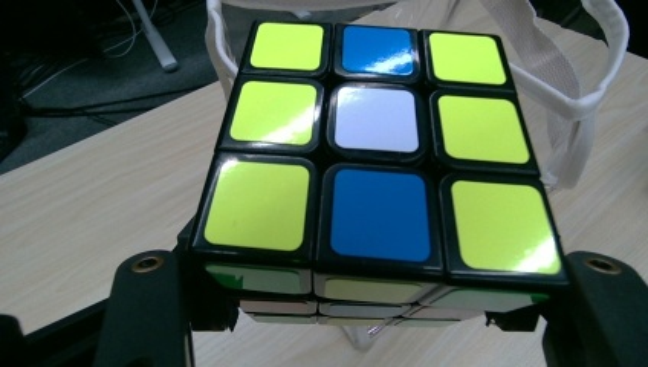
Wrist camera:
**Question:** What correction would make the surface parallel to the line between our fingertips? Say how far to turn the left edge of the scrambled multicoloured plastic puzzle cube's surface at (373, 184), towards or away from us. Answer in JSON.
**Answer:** {"turn": "away", "degrees": 1}

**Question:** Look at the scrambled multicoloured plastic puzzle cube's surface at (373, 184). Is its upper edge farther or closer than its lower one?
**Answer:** farther

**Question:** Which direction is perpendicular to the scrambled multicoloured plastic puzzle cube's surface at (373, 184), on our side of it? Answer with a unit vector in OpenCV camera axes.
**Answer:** [0.01, -0.48, -0.88]

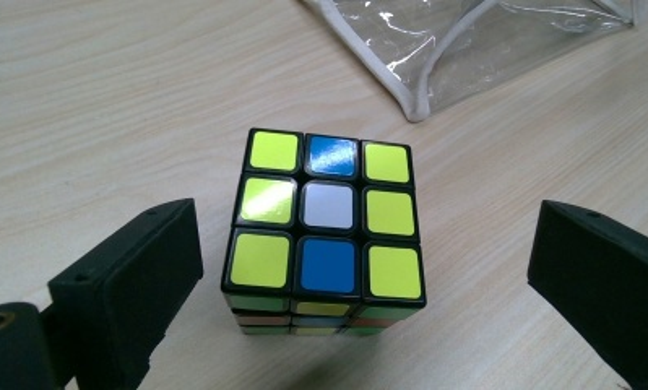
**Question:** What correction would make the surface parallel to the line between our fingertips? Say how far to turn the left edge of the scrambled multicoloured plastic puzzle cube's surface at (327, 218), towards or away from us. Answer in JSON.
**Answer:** {"turn": "away", "degrees": 7}

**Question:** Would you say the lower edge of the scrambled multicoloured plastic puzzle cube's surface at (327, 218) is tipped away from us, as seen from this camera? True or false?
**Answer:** false

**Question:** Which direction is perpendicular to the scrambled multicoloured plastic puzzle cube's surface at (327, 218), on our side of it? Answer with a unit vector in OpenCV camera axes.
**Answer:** [0.10, -0.49, -0.86]

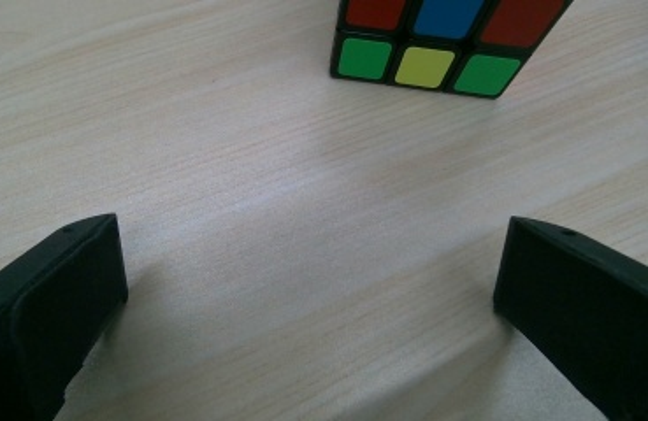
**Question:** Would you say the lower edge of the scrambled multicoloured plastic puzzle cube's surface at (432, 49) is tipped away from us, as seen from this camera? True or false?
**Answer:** true

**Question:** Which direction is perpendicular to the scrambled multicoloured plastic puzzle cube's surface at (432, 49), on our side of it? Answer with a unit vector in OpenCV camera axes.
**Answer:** [-0.11, 0.86, -0.49]

